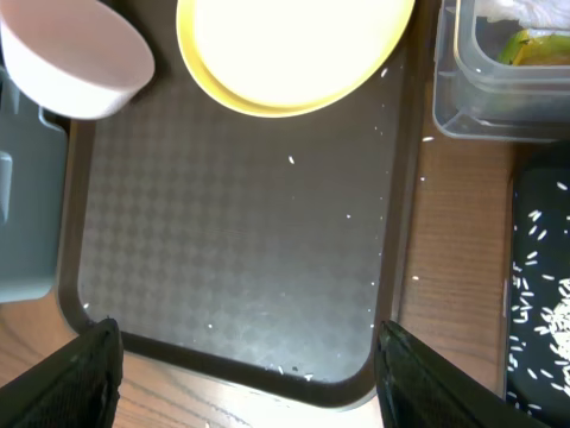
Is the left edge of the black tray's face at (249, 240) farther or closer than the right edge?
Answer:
farther
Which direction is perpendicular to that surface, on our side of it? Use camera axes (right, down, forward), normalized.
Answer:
[-0.24, -0.03, -0.97]
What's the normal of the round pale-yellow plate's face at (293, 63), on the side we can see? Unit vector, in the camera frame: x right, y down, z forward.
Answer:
[-0.24, -0.03, -0.97]
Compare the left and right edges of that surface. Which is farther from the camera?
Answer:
the left edge
